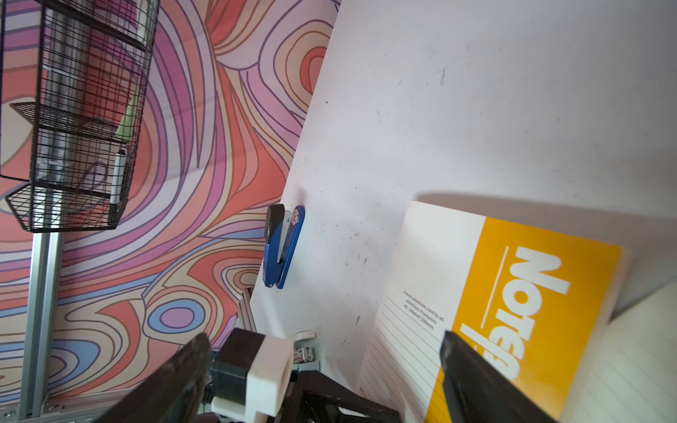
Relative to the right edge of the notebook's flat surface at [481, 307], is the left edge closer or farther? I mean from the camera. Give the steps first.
Normal (right, down, forward): x=-0.79, y=-0.19, z=-0.58
Result: farther
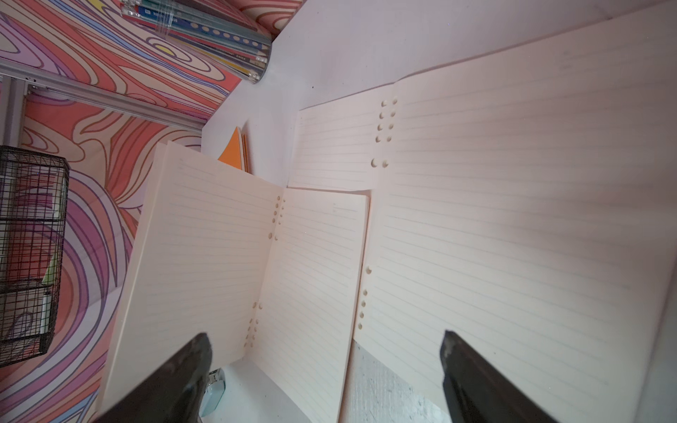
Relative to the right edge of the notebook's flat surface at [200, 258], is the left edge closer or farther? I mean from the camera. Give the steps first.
Normal (right, down, forward): x=0.83, y=0.20, z=-0.51
Result: closer
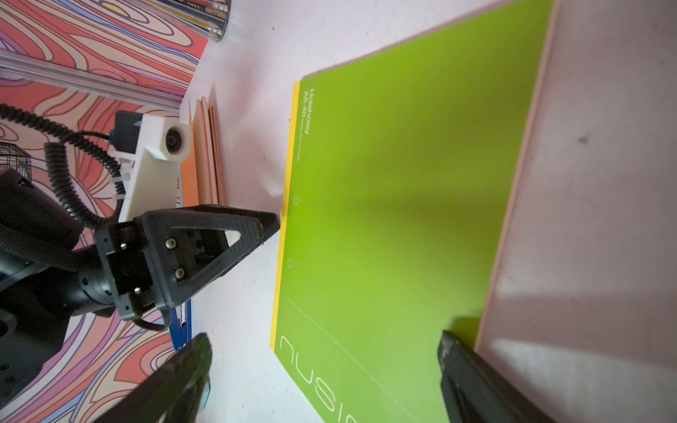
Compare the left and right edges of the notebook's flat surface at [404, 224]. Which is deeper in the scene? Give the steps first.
Normal (right, down, forward): x=-0.74, y=0.01, z=-0.67
Result: left
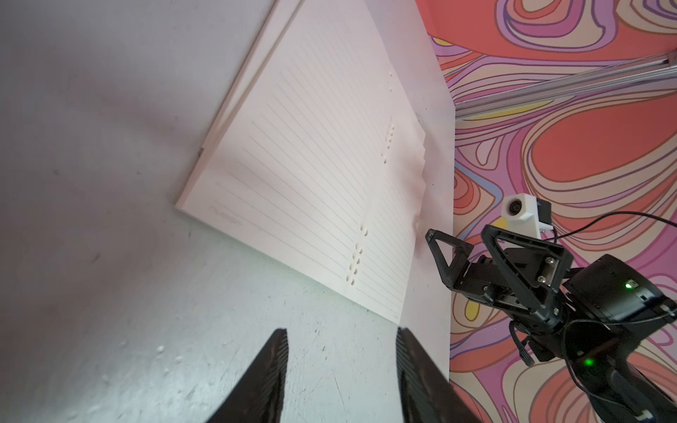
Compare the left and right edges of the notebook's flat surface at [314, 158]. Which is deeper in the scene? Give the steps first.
Normal (right, down, forward): x=0.80, y=0.00, z=-0.61
Result: right
